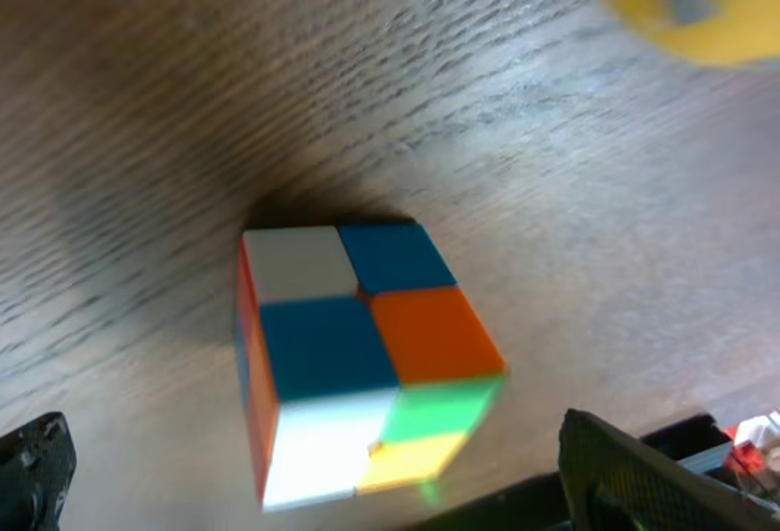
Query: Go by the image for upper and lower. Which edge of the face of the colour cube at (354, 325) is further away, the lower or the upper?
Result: the upper edge
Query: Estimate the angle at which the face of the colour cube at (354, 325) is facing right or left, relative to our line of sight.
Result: 16° right
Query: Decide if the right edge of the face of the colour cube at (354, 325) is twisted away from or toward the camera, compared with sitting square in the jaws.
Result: away from the camera
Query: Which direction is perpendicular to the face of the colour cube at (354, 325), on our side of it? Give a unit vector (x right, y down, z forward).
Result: [0.27, -0.71, -0.65]
